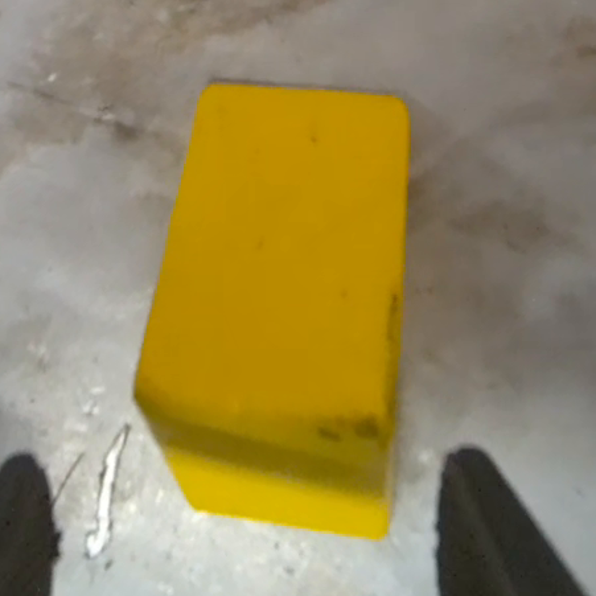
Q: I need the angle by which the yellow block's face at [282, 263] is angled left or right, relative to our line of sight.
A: Left by 5 degrees.
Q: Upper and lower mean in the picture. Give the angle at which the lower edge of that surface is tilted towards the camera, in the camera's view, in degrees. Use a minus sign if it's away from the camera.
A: 27
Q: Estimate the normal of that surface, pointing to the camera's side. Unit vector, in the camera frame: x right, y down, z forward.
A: x=-0.06, y=-0.42, z=-0.90
